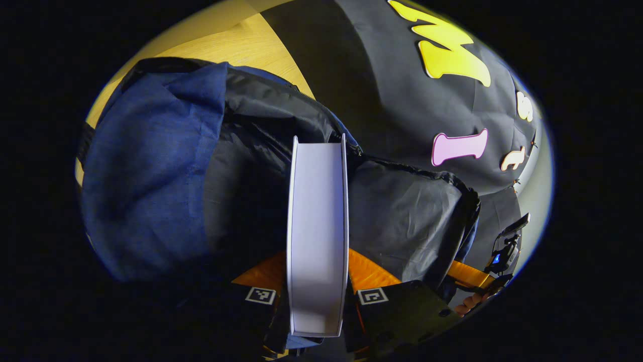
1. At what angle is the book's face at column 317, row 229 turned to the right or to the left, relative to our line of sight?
3 degrees to the left
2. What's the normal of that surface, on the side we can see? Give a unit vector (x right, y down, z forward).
x=-0.02, y=-0.33, z=-0.94
